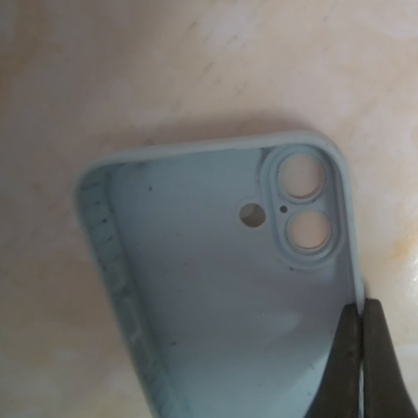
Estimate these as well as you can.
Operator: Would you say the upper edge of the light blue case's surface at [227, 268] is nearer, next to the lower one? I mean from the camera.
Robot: yes
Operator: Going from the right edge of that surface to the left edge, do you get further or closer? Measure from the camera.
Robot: further
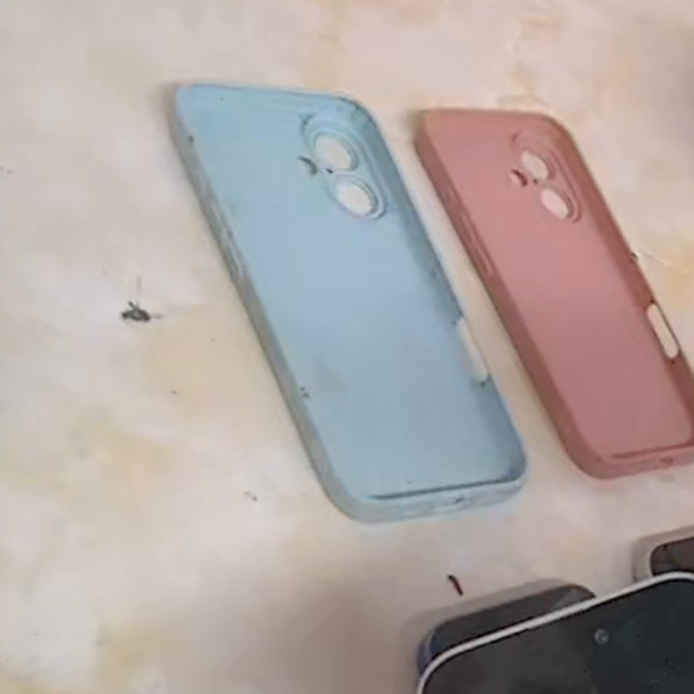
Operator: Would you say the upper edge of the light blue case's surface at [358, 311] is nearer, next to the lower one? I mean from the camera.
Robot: no
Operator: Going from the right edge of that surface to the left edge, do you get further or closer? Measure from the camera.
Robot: closer
